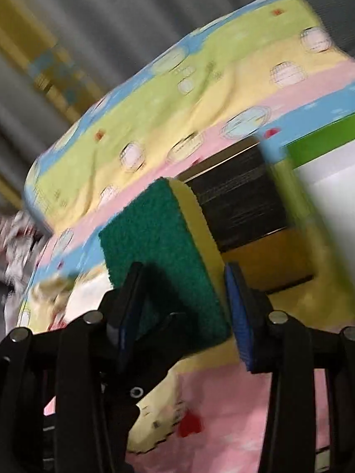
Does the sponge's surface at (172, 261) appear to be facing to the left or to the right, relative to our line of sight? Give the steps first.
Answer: Normal (right, down, forward): [-0.60, -0.07, -0.79]
Result: Left.
